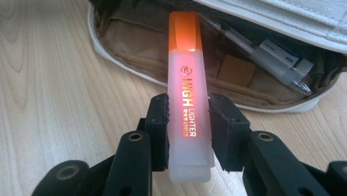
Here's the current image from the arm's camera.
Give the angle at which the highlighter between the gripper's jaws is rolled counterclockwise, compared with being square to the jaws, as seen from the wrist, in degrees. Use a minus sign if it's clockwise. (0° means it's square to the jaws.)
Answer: 1
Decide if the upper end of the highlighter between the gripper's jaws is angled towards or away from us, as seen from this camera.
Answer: Away from us.
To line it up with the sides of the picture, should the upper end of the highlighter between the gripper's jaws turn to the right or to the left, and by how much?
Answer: Turn it to the right by 3°.
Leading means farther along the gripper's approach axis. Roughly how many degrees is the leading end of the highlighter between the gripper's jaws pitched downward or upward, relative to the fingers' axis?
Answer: Upward by 46°.
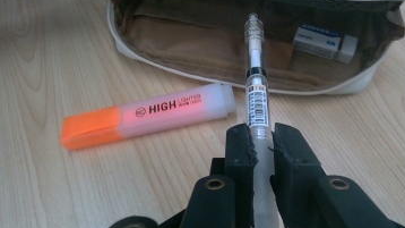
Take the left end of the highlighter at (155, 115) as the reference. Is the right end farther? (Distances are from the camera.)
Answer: No.
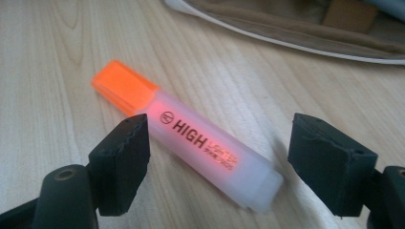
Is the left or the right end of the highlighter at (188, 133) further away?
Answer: The left end.
